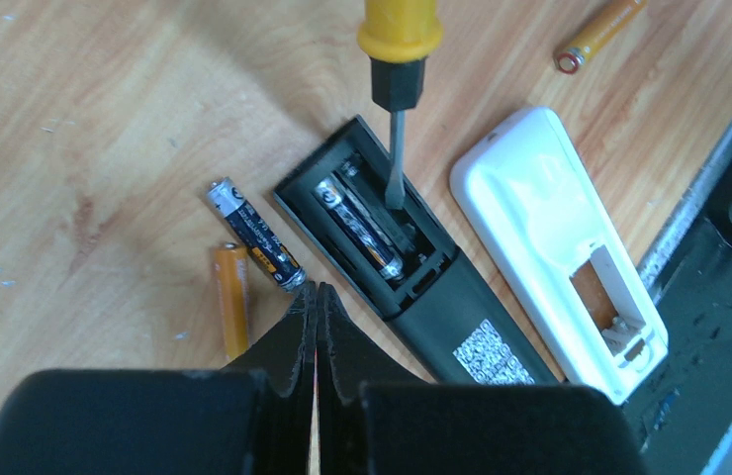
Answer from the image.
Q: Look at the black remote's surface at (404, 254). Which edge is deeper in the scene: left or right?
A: Right.
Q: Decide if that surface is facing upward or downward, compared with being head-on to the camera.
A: Down.
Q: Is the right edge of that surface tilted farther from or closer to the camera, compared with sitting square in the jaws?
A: Farther.
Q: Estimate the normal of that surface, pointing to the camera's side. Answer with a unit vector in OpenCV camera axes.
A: (0.35, 0.11, -0.93)
